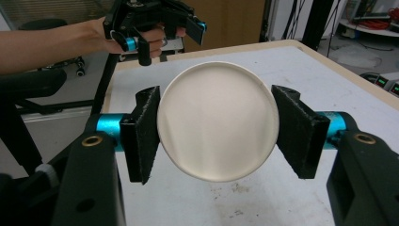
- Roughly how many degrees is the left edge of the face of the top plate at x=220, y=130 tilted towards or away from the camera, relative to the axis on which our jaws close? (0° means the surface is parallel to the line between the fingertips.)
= 4 deg away from the camera
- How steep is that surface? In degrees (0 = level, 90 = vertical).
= 52 deg
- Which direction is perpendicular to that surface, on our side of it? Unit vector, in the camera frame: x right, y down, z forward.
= x=-0.07, y=0.03, z=-1.00
